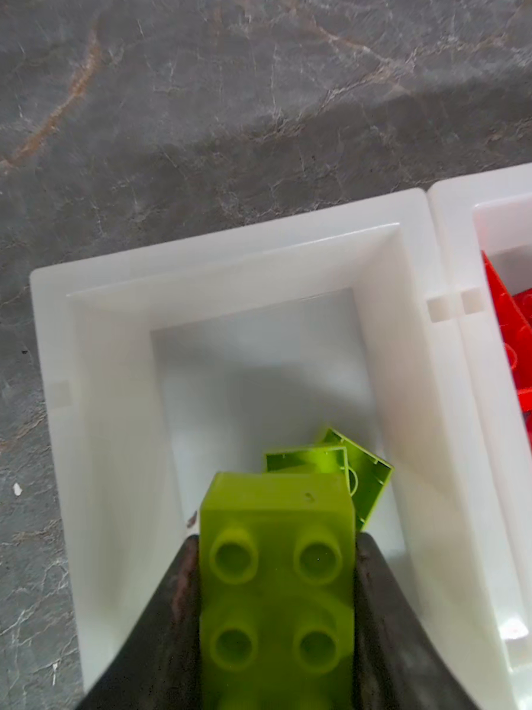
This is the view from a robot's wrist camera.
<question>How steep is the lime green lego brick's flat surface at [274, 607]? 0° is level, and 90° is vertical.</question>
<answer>4°</answer>
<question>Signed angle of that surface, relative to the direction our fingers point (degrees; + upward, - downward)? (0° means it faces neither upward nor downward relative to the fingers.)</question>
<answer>32</answer>
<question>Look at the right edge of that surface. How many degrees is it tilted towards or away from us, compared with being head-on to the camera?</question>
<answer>4° towards</answer>
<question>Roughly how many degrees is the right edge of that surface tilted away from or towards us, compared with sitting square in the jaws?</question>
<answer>4° towards</answer>
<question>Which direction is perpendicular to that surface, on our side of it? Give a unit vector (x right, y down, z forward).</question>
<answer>(-0.09, -0.05, -0.99)</answer>
